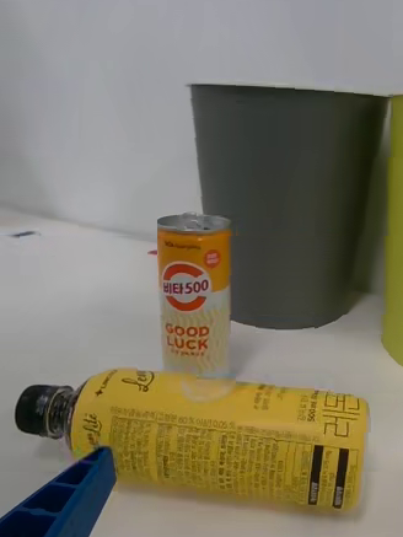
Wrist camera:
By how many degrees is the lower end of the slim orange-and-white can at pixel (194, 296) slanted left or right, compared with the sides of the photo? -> 2° right.
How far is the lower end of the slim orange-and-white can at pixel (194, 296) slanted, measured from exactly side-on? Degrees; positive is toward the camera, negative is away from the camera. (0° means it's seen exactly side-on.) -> -22
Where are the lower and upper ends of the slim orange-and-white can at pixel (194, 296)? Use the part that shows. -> (198, 378) and (191, 213)
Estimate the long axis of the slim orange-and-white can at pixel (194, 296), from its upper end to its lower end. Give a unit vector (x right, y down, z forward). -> (0.02, 0.95, 0.31)
